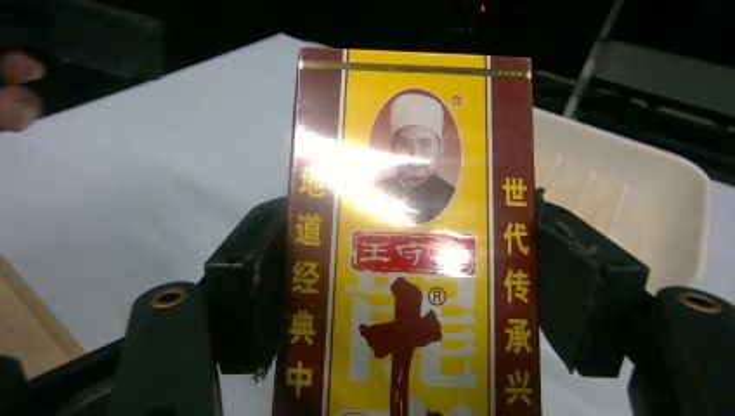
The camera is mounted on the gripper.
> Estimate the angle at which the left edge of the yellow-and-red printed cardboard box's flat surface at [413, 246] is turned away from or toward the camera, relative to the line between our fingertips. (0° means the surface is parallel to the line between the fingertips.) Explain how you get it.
Normal (right, down, forward): [-0.01, -0.15, -0.99]
Line between the fingertips: [1.00, 0.01, 0.01]
Result: 1° away
